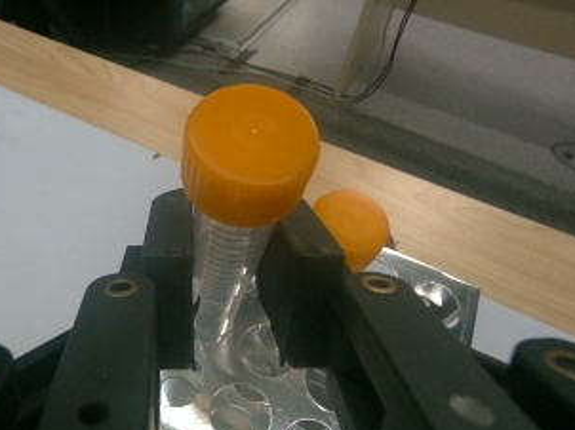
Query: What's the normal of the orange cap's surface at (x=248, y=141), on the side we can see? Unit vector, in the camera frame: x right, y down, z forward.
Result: [0.24, -0.32, -0.92]
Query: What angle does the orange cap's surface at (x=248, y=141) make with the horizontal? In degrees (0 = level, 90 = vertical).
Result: 20 degrees.
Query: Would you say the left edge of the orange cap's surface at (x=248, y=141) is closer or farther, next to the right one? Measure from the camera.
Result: Closer.
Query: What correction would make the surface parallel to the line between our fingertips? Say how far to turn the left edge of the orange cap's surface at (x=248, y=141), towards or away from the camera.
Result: Turn it 2 degrees away from the camera.
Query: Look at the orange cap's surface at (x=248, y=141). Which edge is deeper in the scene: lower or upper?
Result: Upper.
